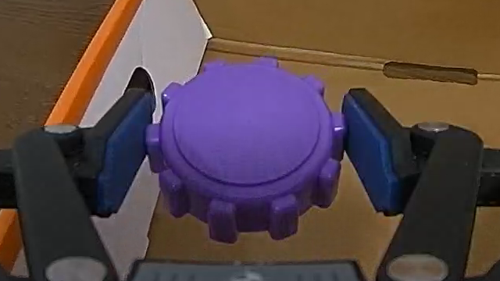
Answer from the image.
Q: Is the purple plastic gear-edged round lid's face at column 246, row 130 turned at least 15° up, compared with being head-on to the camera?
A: Yes
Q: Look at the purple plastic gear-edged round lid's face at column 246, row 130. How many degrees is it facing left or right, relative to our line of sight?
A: Right by 1°
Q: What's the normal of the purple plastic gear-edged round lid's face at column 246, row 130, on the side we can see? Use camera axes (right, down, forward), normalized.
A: (0.01, -0.62, -0.78)
